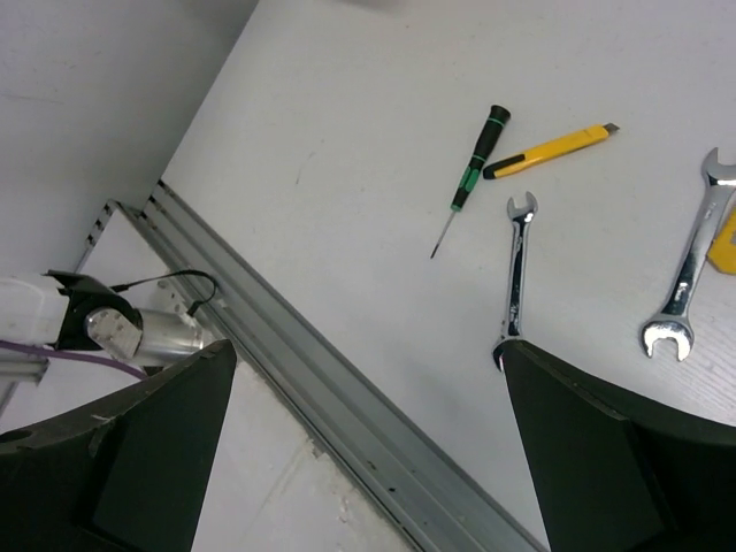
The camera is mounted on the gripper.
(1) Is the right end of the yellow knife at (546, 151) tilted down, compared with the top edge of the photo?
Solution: no
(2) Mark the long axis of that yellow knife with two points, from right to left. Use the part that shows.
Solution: (617, 125) and (483, 175)
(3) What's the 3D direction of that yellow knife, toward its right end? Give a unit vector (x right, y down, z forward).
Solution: (0.86, -0.27, -0.44)
